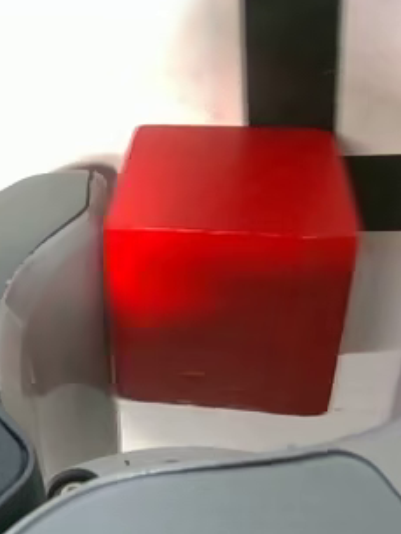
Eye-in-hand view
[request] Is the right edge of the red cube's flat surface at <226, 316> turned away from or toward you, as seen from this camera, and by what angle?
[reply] Toward me by 3°.
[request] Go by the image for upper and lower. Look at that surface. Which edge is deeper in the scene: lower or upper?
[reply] The lower edge.
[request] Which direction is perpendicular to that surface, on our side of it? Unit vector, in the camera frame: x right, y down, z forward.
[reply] (-0.07, 0.52, -0.85)
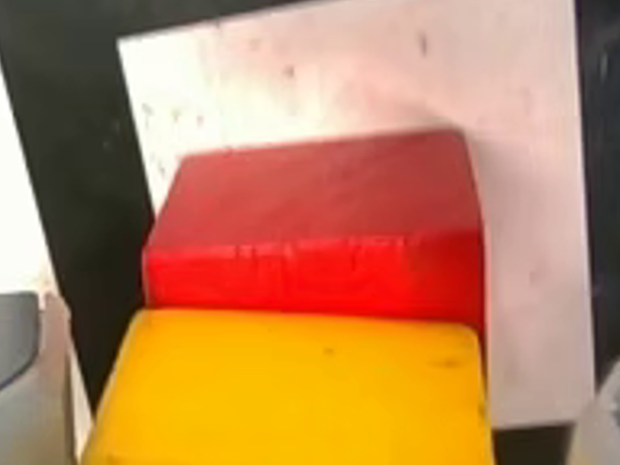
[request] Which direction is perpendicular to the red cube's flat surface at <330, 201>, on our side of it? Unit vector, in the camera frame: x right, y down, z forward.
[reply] (-0.07, -0.94, -0.32)
